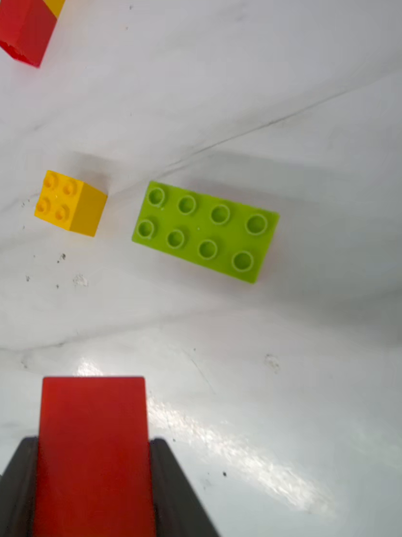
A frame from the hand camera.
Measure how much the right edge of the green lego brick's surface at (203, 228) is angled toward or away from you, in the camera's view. 7 degrees toward me
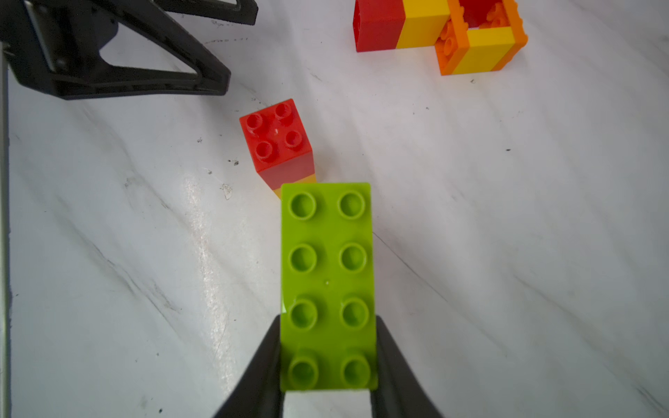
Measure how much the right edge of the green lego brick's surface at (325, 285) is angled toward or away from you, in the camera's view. 2 degrees toward me
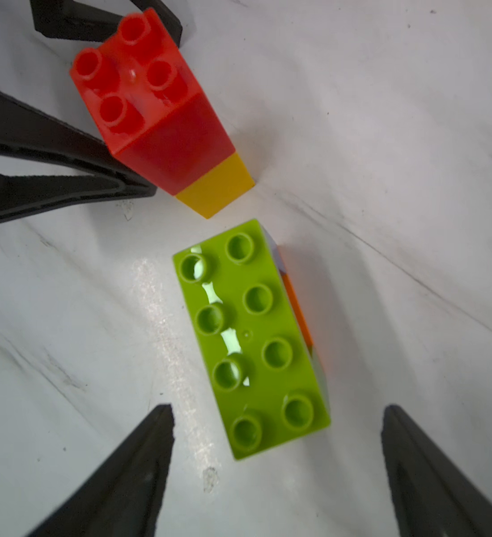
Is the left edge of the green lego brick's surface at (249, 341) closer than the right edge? nope
